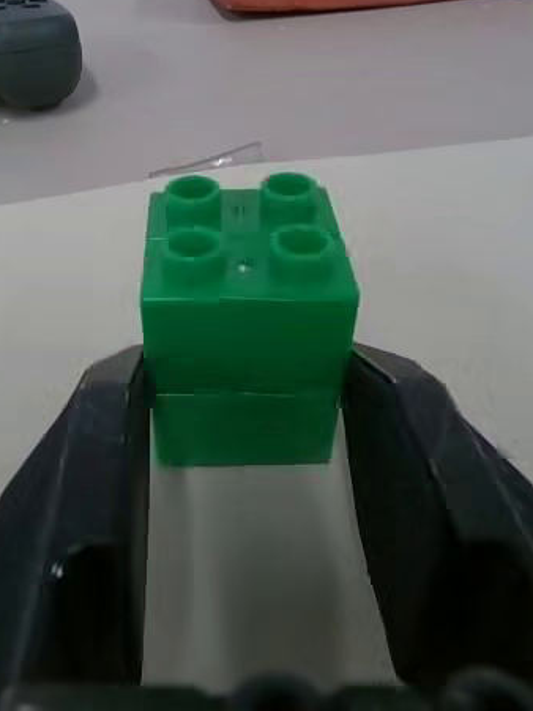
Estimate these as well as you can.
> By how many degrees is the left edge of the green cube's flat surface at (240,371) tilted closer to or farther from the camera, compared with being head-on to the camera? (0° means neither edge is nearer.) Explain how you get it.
Normal (right, down, forward): x=0.00, y=0.69, z=-0.72
Result: 2 degrees farther
